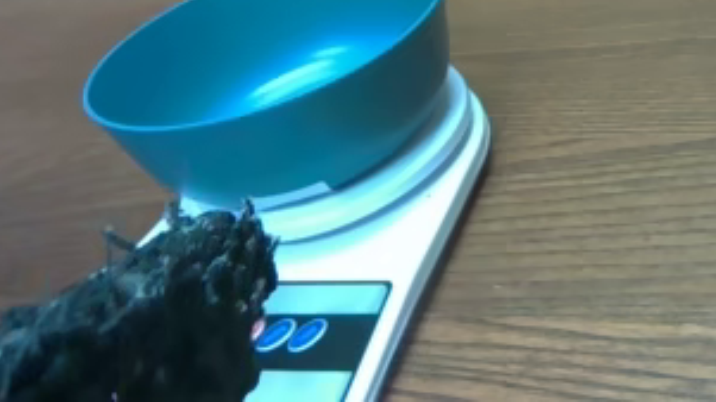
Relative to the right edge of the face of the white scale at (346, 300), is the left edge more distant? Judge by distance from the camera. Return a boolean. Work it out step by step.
Normal (right, down, forward): x=-0.36, y=-0.67, z=-0.65
Result: True
